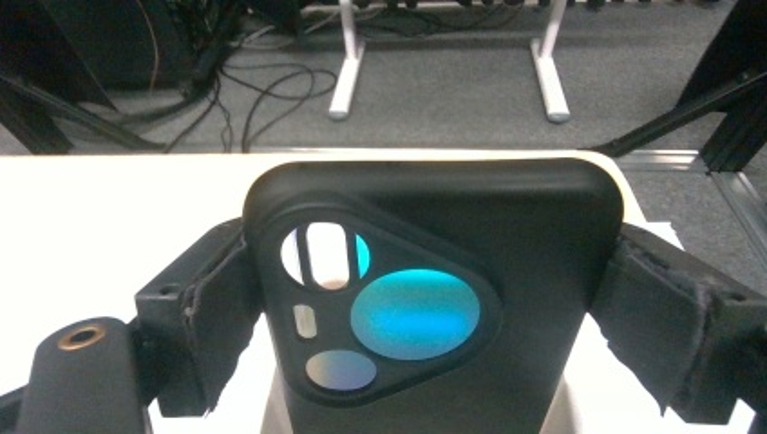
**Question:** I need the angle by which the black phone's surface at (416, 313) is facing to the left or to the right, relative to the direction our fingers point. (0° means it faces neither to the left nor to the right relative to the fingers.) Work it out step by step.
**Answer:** Normal (right, down, forward): [0.01, 0.42, -0.91]
Fingers: [-0.01, -0.31, 0.95]
Result: To the right by 1°

